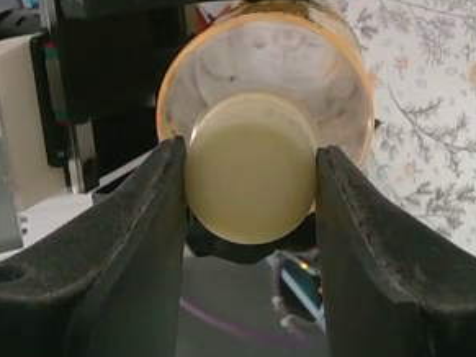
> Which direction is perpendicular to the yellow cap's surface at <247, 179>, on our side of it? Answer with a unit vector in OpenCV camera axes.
x=-0.05, y=0.41, z=-0.91
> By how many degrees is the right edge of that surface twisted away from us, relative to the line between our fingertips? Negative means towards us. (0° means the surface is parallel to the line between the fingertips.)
-1
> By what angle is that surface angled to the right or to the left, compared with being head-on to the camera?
to the left by 2 degrees
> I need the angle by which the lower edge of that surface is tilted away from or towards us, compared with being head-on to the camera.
away from us by 24 degrees
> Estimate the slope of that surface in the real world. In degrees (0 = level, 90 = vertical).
62 degrees
